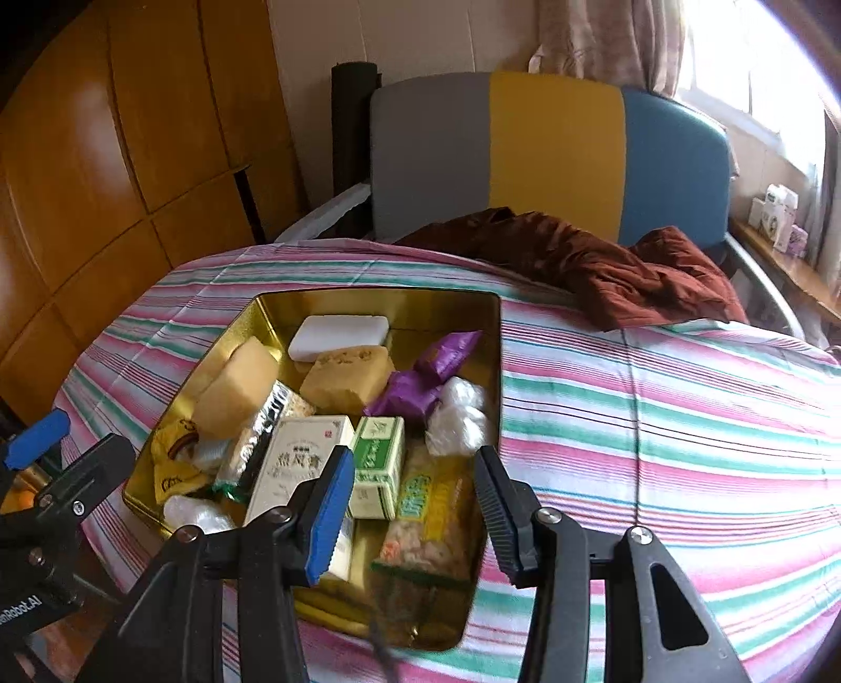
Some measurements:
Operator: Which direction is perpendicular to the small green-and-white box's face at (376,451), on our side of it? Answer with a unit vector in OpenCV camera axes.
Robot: x=-0.06, y=-0.94, z=-0.34
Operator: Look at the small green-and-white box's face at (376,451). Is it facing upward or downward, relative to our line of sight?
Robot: Upward
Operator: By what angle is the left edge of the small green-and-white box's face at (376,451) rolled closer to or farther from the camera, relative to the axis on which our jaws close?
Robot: Farther from the camera by 4 degrees
